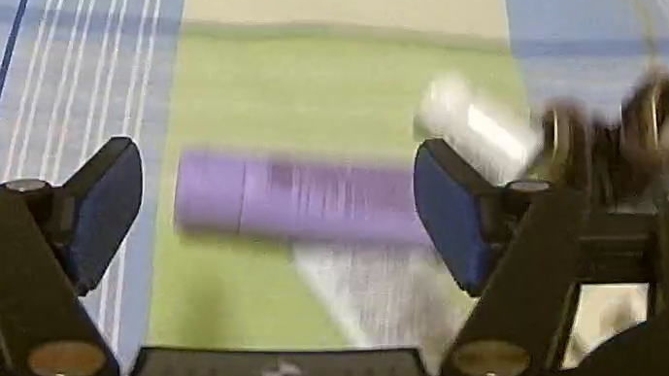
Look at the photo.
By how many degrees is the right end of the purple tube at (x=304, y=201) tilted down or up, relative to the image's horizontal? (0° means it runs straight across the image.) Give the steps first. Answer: Ends: right (x=433, y=209); left (x=175, y=188)
Result: 5 deg down
